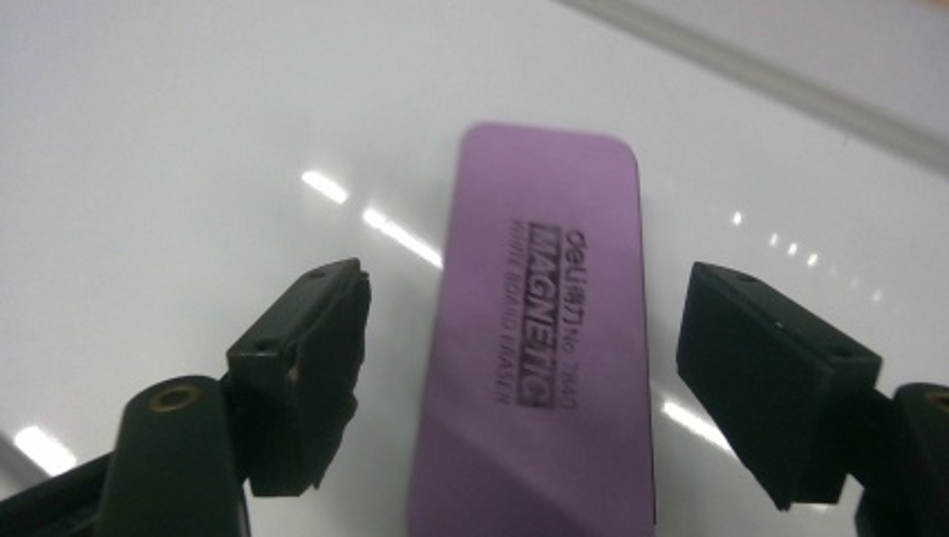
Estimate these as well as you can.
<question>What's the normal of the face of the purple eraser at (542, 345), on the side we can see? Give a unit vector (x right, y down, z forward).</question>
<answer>(0.03, -0.42, -0.91)</answer>
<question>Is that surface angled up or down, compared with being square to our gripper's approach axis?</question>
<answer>up</answer>
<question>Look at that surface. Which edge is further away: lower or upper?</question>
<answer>upper</answer>
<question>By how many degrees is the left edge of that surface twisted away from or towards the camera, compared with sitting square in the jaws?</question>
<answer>towards by 1°</answer>
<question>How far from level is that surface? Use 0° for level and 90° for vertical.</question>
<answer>1°</answer>
